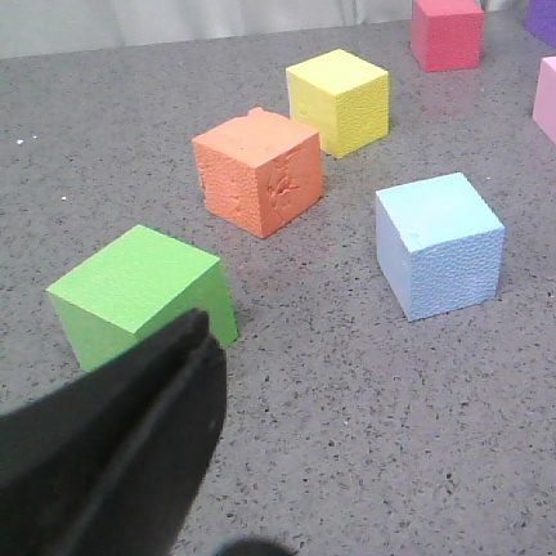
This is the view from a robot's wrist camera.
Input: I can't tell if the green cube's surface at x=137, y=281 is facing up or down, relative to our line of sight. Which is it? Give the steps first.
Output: Normal (right, down, forward): x=-0.12, y=-0.72, z=-0.68
Result: up
